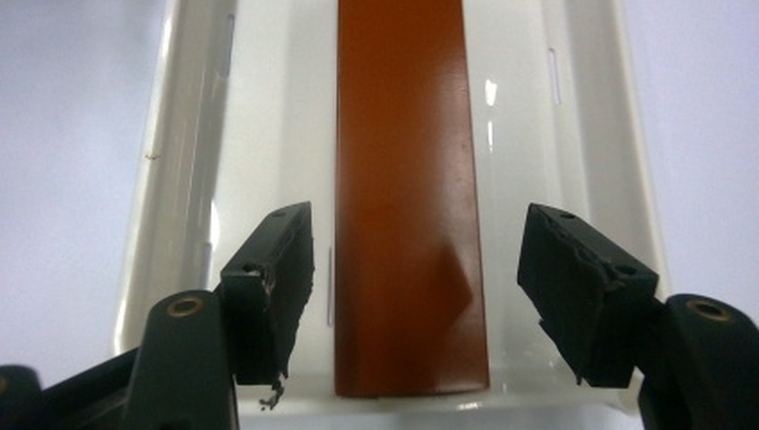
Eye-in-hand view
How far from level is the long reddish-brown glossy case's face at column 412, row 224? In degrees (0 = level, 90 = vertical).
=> 1 deg
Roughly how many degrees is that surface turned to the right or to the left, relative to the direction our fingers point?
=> right by 8 deg
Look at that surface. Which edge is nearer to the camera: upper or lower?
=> lower
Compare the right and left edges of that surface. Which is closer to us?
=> left
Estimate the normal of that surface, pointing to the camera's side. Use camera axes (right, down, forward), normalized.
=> (0.12, -0.21, -0.97)
